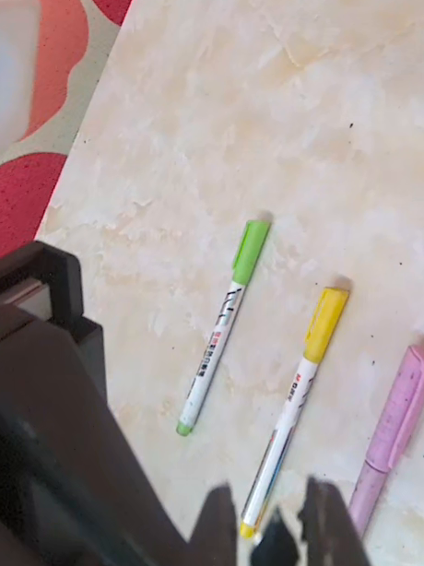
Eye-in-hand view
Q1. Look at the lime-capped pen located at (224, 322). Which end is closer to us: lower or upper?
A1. Upper.

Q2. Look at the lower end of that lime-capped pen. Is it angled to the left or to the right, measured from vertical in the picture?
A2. Left.

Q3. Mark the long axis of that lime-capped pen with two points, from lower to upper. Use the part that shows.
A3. (182, 435) and (262, 217)

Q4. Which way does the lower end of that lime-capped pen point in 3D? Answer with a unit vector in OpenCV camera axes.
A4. x=-0.36, y=0.92, z=0.16

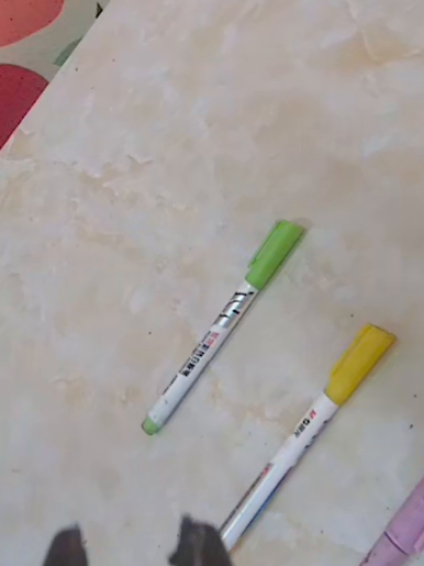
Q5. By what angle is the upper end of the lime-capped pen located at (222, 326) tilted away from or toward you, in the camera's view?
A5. Toward by 8°.

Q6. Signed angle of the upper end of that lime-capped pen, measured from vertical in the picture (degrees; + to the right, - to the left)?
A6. 35

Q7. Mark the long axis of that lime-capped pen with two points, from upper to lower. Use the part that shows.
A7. (295, 222) and (147, 433)

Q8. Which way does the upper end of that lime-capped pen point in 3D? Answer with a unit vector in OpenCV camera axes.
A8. x=0.60, y=-0.79, z=-0.10

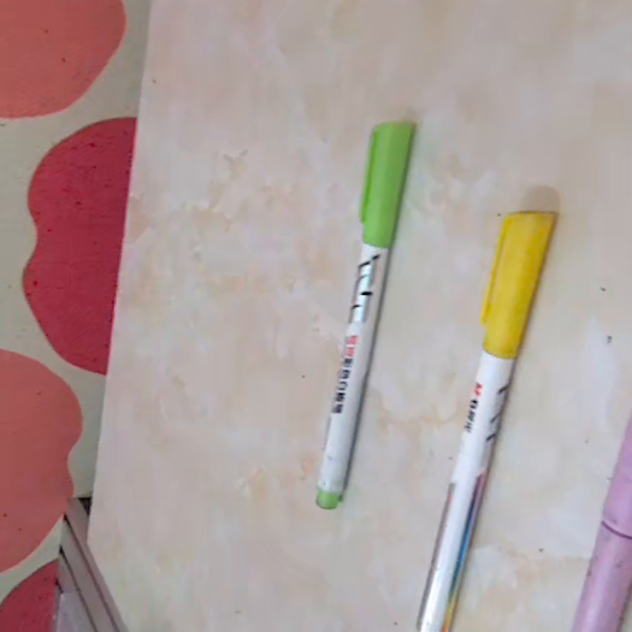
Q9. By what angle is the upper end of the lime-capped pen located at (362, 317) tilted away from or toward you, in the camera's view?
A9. Toward by 12°.

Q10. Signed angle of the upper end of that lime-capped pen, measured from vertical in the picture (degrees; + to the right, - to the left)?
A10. 10

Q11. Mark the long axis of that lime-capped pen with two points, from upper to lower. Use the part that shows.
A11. (397, 119) and (328, 509)

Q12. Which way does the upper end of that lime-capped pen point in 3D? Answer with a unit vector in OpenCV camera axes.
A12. x=0.17, y=-0.96, z=-0.21

